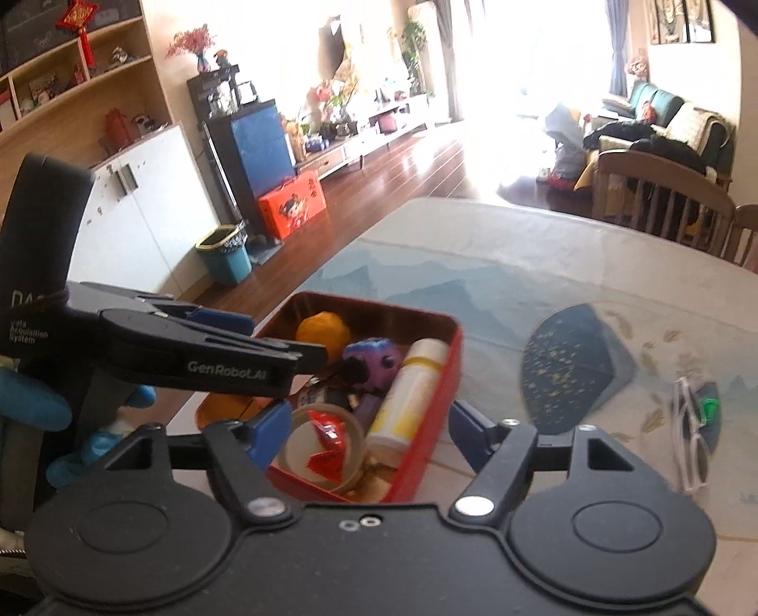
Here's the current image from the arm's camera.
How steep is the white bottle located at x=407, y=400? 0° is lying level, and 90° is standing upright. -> 1°
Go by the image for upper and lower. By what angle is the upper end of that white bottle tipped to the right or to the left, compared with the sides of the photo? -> Right by 24°
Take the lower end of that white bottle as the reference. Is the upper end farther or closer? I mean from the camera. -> Farther
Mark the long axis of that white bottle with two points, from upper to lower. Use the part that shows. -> x=434, y=338 and x=379, y=462
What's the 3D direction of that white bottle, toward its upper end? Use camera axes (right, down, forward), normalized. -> x=0.39, y=-0.64, z=0.66
